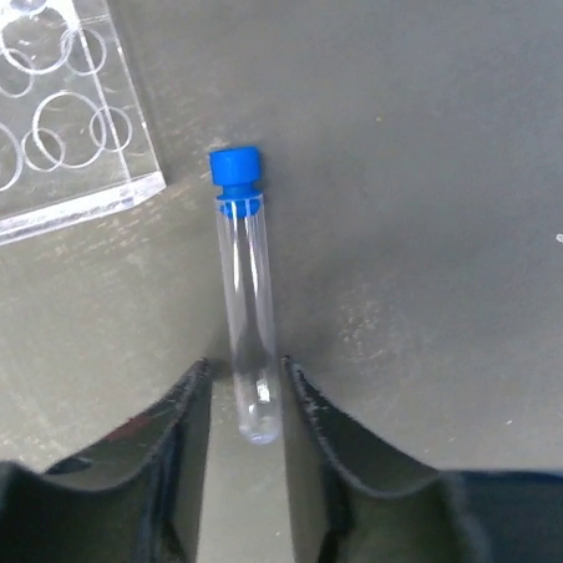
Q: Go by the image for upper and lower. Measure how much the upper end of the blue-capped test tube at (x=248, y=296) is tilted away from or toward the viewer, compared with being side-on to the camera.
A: 22° toward
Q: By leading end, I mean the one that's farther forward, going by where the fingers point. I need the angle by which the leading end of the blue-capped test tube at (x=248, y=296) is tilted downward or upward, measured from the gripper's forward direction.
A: 61° up
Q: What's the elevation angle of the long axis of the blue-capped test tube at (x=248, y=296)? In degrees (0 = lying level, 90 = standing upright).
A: 1°
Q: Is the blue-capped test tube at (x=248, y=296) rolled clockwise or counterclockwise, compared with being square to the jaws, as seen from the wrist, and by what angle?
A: 5° CCW
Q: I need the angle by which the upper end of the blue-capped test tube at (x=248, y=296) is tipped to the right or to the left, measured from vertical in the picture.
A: 5° left
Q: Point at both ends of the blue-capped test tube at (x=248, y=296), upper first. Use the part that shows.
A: (x=235, y=148) and (x=260, y=443)
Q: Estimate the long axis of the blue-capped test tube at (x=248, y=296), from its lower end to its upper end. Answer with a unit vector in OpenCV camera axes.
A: [-0.06, -0.94, -0.32]
